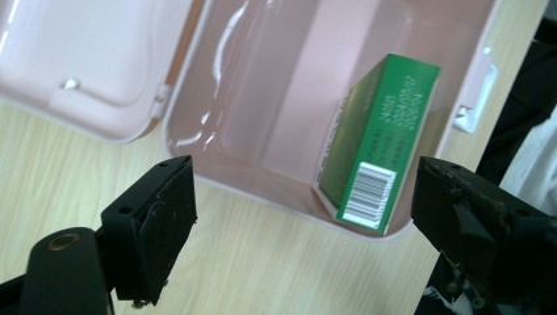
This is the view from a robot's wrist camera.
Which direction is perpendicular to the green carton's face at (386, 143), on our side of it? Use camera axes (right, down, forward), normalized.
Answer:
x=0.00, y=0.05, z=-1.00
